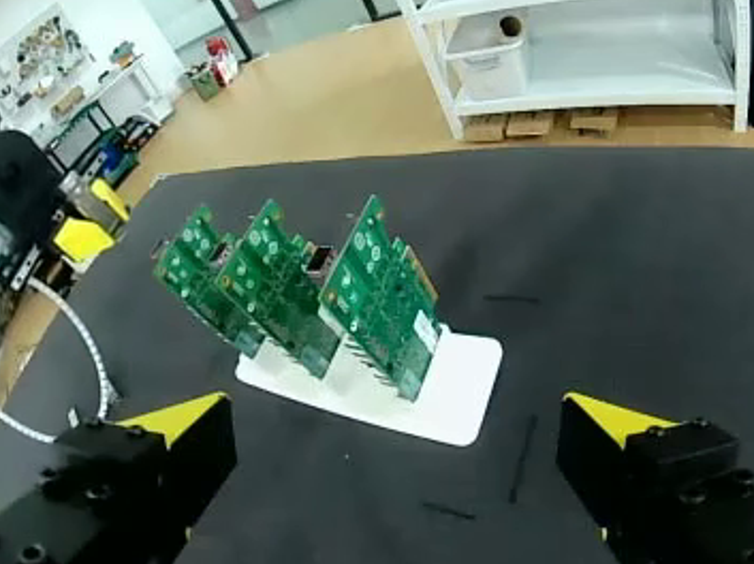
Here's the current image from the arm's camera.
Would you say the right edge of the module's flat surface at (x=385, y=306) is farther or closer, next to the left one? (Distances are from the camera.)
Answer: Farther.
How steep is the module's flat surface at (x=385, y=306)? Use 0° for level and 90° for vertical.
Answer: 89°.
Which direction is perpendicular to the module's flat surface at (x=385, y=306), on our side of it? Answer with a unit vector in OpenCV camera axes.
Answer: x=0.83, y=0.09, z=-0.55
